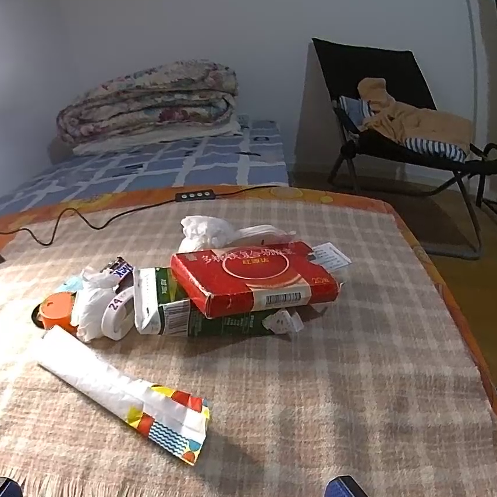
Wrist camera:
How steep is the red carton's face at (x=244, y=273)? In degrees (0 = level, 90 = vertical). 11 degrees
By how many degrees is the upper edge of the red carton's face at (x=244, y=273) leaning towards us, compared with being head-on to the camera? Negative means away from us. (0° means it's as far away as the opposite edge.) -61
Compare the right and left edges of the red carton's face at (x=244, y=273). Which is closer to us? left
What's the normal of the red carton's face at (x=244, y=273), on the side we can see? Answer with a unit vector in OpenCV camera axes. x=0.17, y=-0.89, z=-0.42
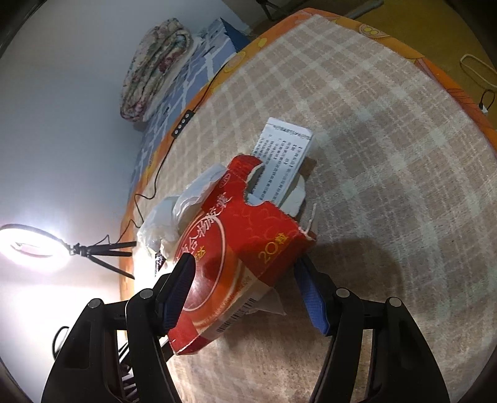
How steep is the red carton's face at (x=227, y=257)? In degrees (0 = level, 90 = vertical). 10 degrees
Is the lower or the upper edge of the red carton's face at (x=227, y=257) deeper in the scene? upper
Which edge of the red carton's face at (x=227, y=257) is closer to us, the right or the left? right
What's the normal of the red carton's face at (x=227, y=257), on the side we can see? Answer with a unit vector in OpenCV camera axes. x=-0.54, y=-0.34, z=-0.77
